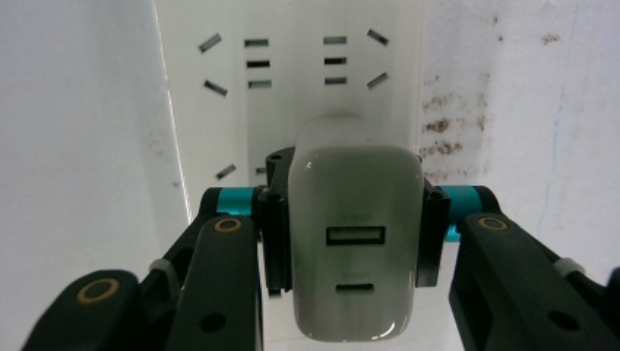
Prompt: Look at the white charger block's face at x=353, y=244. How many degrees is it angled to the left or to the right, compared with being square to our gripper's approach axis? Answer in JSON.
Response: {"direction": "none", "degrees": 0}

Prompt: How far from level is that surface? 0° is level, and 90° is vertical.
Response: 6 deg.

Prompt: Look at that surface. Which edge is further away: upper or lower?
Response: Lower.

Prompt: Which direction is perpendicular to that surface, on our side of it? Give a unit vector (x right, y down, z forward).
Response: (0.01, 0.24, -0.97)

